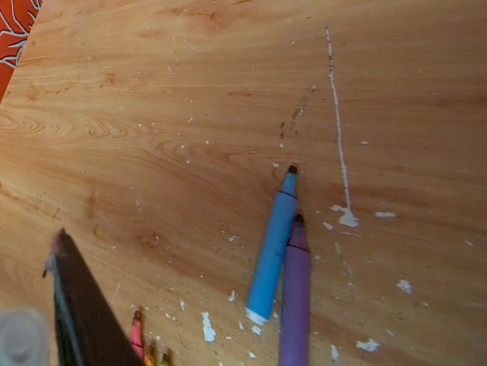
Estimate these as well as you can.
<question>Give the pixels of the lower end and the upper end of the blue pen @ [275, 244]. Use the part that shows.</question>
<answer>[256, 322] and [292, 171]</answer>
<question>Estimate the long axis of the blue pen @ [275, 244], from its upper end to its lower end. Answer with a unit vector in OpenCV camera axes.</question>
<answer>[-0.31, 0.93, -0.21]</answer>
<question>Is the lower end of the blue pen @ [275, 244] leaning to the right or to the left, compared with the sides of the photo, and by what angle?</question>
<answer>13 degrees left.</answer>
